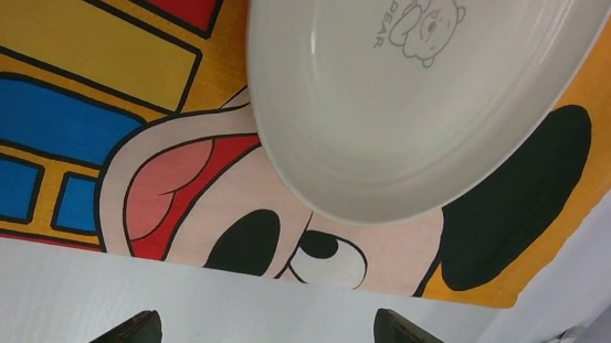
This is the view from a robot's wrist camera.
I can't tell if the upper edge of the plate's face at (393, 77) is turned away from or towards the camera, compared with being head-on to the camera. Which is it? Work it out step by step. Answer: Normal (right, down, forward): [0.50, 0.44, -0.74]
Result: towards
